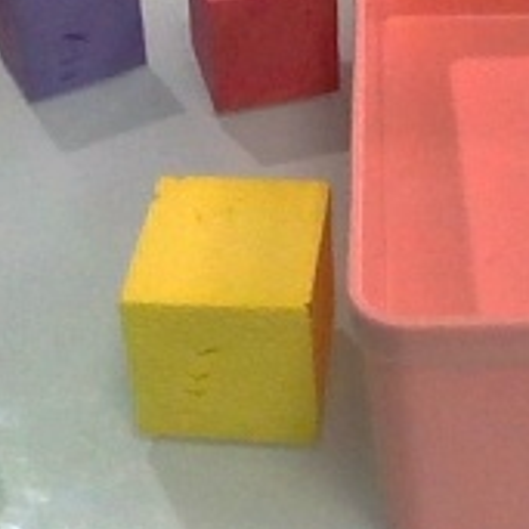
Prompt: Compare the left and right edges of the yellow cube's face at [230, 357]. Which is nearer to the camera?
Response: Right

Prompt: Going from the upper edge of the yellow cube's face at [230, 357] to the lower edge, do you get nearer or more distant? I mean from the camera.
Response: More distant

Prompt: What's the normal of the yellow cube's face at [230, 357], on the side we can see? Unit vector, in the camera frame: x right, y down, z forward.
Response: (-0.16, 0.68, -0.72)

